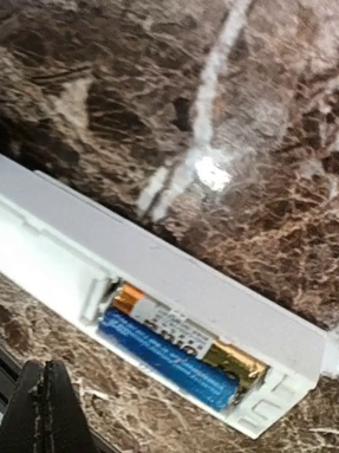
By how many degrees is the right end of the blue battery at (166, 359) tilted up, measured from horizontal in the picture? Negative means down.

-32

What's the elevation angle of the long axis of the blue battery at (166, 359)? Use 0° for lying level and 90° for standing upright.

0 deg

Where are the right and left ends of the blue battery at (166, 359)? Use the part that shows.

(232, 399) and (102, 317)

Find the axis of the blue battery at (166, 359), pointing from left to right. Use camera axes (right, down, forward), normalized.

x=0.86, y=0.49, z=-0.13

